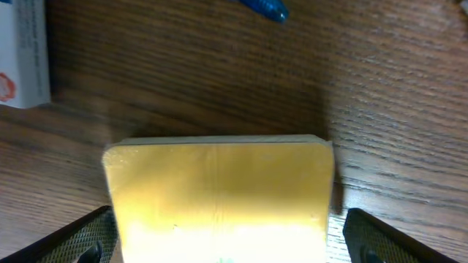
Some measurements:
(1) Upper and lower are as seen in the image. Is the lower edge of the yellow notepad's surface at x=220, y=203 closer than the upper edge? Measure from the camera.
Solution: nope
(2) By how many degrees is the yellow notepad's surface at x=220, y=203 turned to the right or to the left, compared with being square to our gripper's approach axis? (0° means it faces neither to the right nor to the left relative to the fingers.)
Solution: 1° right
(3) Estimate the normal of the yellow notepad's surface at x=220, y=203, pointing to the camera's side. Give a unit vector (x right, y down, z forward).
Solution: [0.02, 0.24, -0.97]
